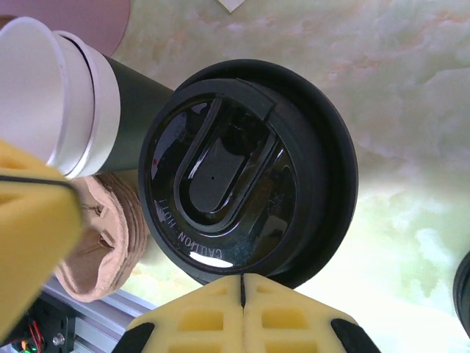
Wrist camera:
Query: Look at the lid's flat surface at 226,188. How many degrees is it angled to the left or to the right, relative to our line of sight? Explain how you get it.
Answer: Normal (right, down, forward): [-0.50, 0.01, -0.87]
Result: left by 32 degrees
